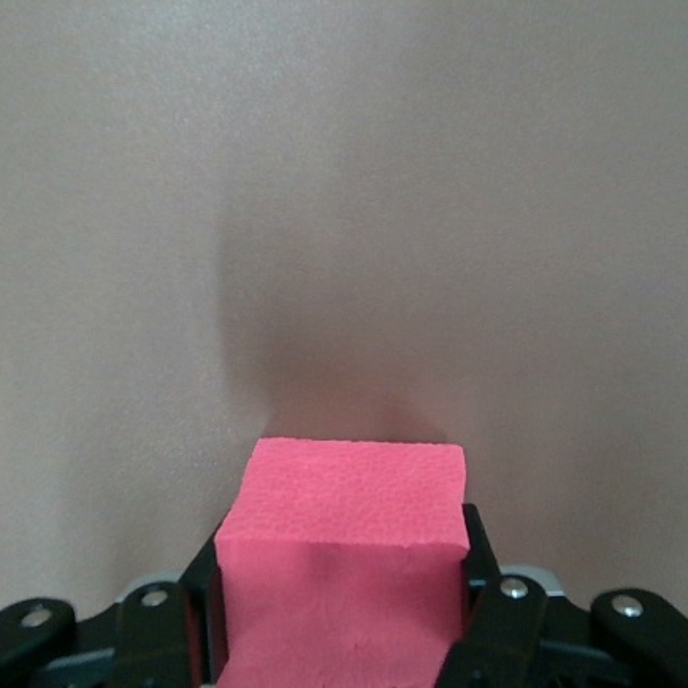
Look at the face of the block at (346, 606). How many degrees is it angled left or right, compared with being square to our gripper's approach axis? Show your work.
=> Normal (right, down, forward): x=-0.06, y=0.14, z=-0.99
Fingers: x=0.07, y=-0.17, z=0.98
Result: 0 deg
